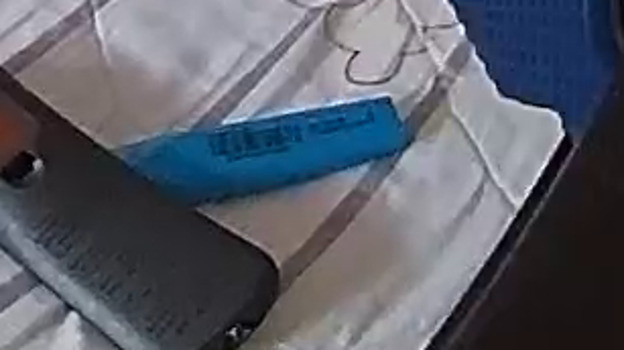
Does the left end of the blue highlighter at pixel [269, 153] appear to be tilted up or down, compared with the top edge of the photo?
down

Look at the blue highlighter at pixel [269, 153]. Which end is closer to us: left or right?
the left end

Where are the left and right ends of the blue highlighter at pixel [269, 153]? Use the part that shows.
[125, 177] and [411, 121]

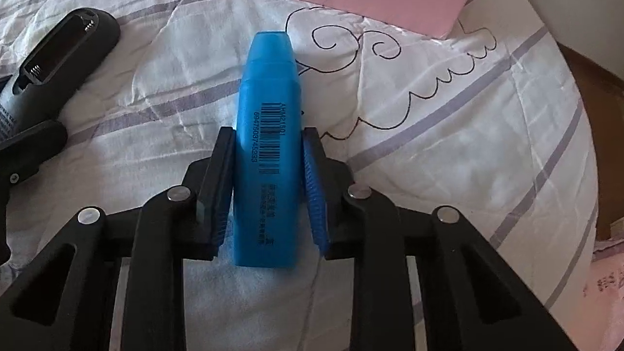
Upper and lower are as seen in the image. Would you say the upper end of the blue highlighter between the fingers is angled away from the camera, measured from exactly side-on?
yes

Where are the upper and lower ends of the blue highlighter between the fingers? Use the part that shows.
[270, 30] and [263, 268]

